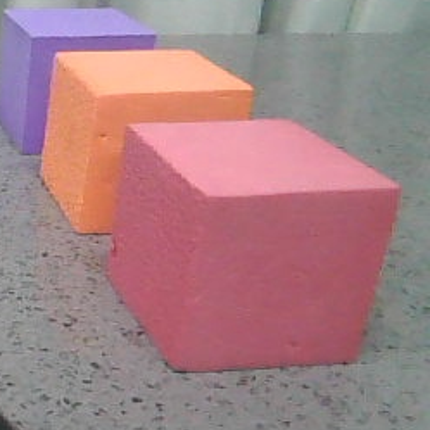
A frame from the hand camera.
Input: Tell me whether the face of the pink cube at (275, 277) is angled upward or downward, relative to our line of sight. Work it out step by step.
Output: Normal (right, down, forward): (0.44, 0.43, -0.79)
Result: Down.
